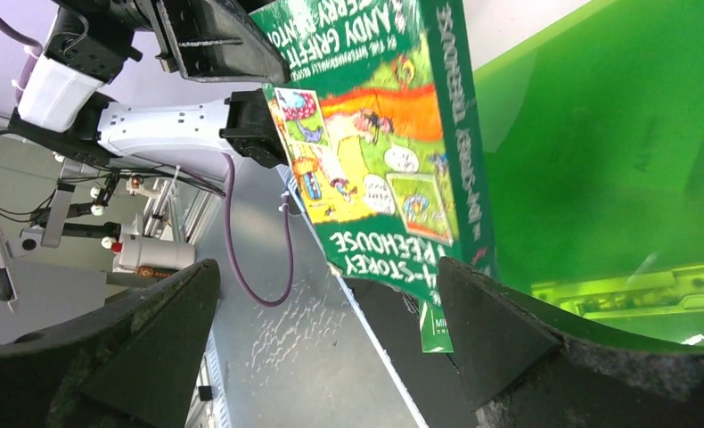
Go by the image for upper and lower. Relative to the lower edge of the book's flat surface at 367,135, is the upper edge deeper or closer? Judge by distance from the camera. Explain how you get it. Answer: Normal (right, down, forward): (-0.66, 0.50, -0.57)
Result: Closer
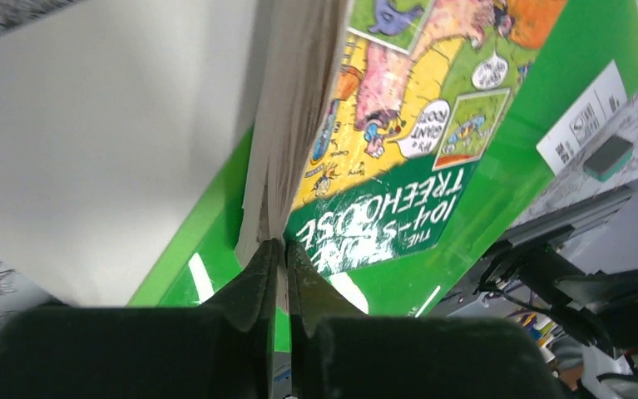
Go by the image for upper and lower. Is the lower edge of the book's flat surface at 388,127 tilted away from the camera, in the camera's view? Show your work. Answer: Normal (right, down, forward): (0.51, 0.52, -0.69)
Result: Yes
